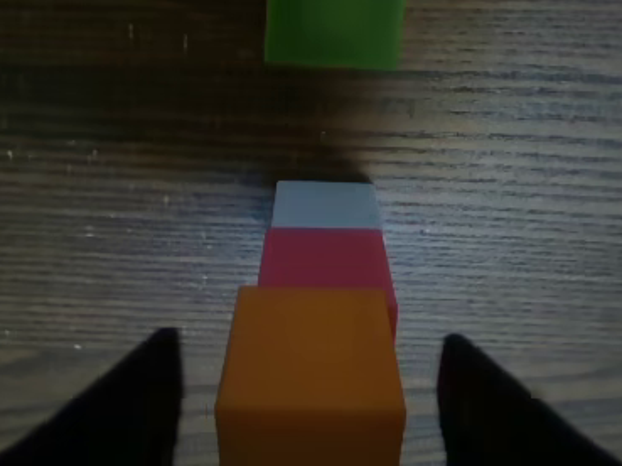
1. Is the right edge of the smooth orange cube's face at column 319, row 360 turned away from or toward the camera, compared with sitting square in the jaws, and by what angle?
0 degrees
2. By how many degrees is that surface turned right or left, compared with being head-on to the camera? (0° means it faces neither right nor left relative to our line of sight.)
0 degrees
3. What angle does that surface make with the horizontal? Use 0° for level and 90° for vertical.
84 degrees
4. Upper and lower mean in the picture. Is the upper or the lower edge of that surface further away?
The upper edge
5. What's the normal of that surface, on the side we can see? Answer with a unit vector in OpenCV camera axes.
x=-0.01, y=-0.81, z=-0.59
